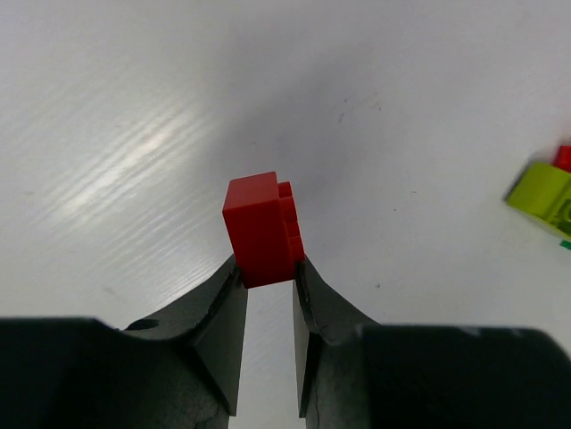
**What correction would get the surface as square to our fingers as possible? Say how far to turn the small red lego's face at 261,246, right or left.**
Turn it left by 3 degrees.

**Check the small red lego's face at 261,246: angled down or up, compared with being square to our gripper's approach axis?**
Up.

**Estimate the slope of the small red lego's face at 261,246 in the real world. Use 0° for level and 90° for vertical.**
9 degrees.

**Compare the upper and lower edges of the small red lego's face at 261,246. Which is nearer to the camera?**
The upper edge.

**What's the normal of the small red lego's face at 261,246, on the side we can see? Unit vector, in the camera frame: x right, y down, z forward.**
x=0.03, y=0.36, z=-0.93

